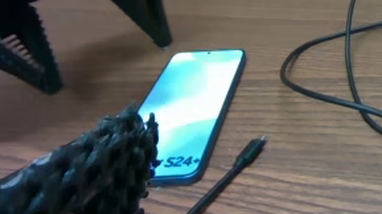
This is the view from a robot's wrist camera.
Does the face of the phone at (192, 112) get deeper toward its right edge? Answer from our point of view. No.
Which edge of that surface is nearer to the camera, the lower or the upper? Lower.
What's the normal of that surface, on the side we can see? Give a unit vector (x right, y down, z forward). x=-0.26, y=-0.76, z=-0.60
